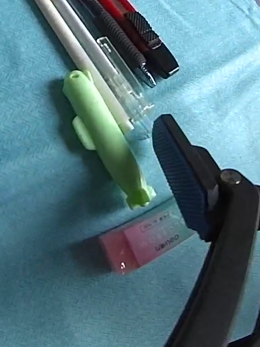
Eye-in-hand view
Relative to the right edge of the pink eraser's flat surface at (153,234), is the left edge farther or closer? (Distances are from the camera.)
closer
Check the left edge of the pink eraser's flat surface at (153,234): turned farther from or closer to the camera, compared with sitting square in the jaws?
closer
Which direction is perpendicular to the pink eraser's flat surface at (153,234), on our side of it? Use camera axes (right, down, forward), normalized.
x=0.37, y=-0.29, z=-0.88
